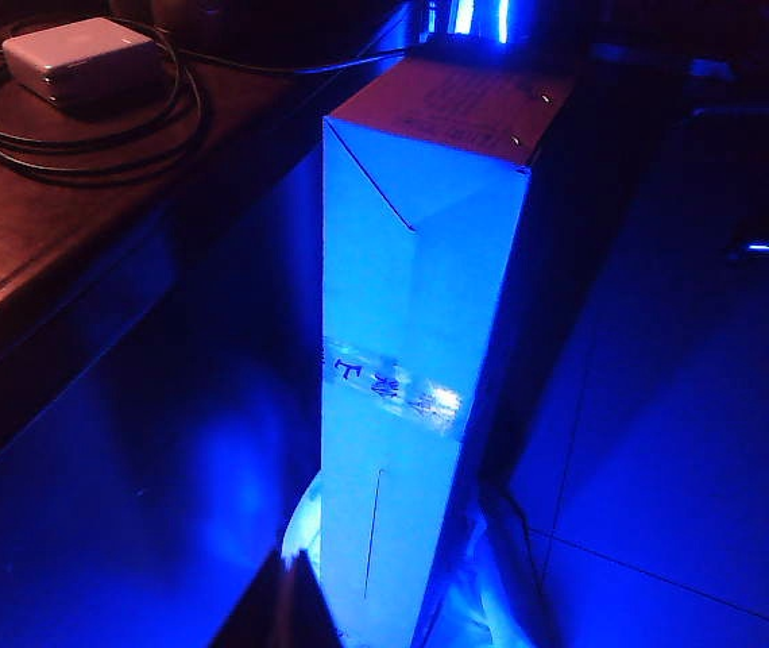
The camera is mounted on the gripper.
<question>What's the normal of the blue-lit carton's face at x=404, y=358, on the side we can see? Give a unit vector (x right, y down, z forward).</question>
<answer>[-0.43, 0.57, -0.70]</answer>
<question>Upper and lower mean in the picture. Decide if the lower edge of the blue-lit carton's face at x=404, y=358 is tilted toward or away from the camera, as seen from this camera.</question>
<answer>Away</answer>
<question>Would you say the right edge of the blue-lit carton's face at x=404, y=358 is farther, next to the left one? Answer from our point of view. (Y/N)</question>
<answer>N</answer>
